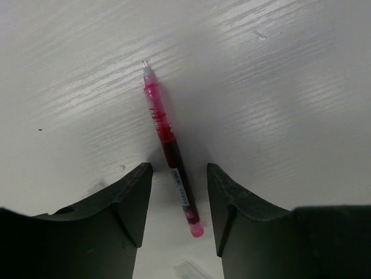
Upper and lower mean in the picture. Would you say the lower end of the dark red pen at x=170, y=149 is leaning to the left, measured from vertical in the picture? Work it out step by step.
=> Ends: lower x=198, y=237; upper x=142, y=61
Result: no
